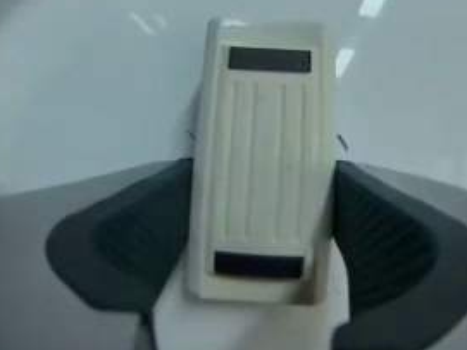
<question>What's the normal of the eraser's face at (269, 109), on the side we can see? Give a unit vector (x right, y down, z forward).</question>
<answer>(-0.12, 0.17, -0.98)</answer>
